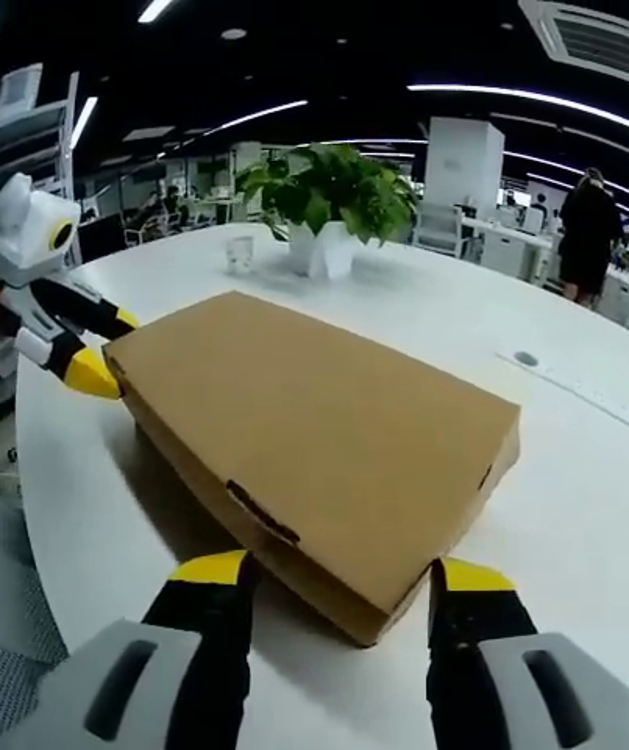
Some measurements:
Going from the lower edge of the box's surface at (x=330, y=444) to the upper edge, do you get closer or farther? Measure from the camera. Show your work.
Normal (right, down, forward): (-0.02, -0.83, -0.55)
Result: farther
